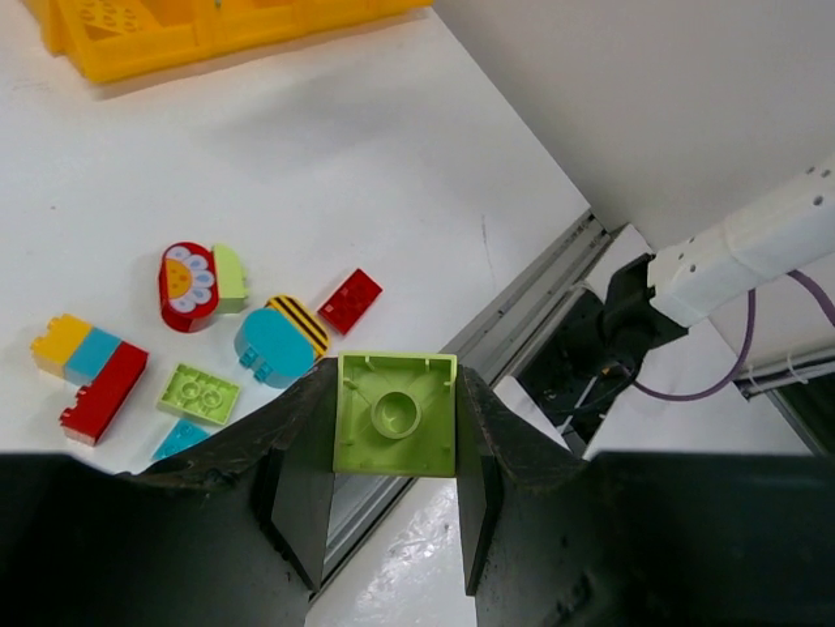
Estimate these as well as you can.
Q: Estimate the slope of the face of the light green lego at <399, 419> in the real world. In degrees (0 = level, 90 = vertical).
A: 29 degrees
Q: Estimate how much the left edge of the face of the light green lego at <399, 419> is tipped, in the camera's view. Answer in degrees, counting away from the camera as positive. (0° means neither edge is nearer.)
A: -1
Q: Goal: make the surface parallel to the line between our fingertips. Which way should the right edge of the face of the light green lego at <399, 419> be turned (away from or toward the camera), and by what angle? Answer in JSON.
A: {"turn": "toward", "degrees": 3}
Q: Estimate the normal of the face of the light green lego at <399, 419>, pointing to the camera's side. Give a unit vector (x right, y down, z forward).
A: [0.05, -0.28, -0.96]
